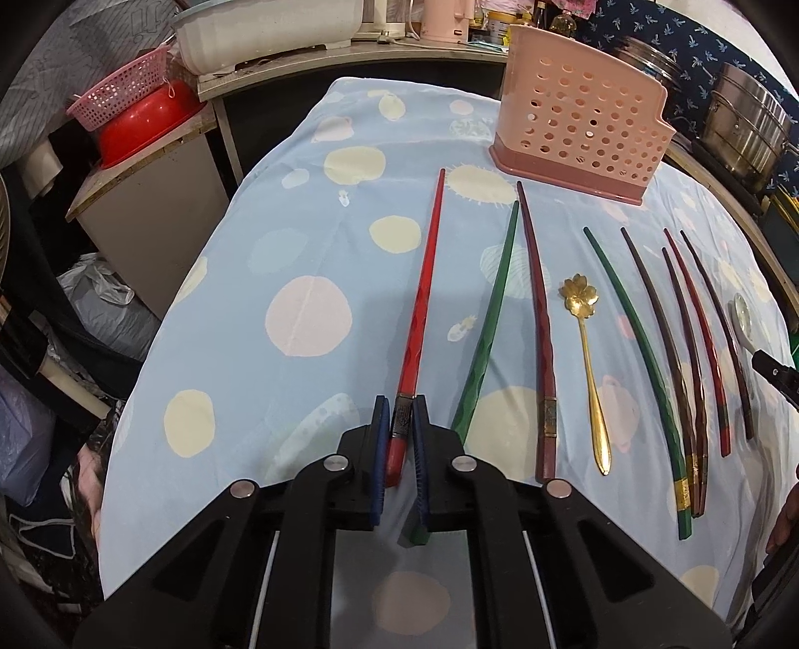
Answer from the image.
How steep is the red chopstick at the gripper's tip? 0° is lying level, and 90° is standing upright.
2°

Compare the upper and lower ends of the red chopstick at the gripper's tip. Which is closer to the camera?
lower

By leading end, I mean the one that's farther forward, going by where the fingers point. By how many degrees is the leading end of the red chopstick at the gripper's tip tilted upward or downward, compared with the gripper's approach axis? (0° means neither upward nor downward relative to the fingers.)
up by 40°

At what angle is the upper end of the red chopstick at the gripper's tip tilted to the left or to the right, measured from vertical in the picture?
right by 9°

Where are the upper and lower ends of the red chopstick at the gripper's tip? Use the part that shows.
(442, 168) and (389, 487)

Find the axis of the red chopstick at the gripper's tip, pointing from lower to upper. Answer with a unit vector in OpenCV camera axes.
(0.17, -0.81, 0.56)

